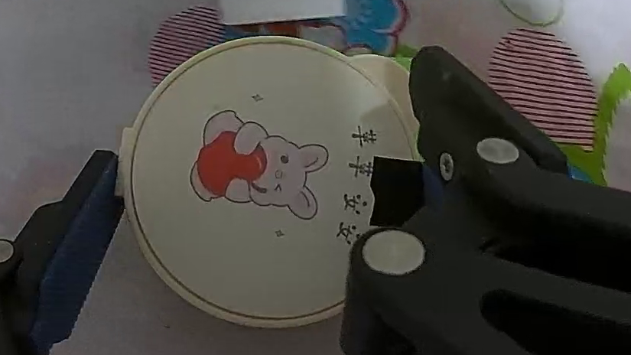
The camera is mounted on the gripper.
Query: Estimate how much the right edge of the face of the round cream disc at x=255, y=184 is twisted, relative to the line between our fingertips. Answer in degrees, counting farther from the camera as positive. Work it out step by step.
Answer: Normal (right, down, forward): (0.19, -0.16, -0.97)
Line between the fingertips: (0.99, -0.01, 0.11)
Result: 4
